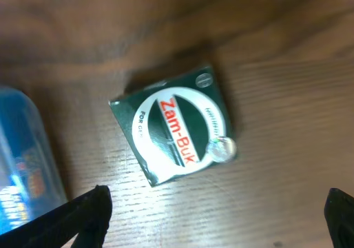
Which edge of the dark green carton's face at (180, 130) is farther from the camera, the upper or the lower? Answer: Lower
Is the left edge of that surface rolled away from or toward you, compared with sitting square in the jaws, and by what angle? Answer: Toward by 5°
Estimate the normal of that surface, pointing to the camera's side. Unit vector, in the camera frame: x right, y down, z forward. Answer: [-0.09, 0.25, -0.96]
